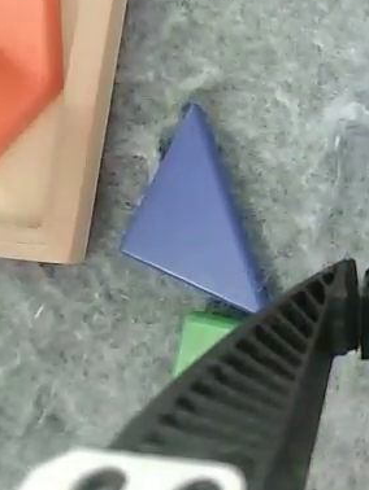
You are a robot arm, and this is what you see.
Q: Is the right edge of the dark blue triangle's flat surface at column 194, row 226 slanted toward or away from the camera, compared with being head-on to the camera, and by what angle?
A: Toward the camera by 18 degrees
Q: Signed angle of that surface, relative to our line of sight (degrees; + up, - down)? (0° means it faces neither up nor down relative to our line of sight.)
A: 0
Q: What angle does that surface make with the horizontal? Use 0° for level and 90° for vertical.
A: 1 degree
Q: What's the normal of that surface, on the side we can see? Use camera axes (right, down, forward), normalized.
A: [-0.32, 0.02, -0.95]
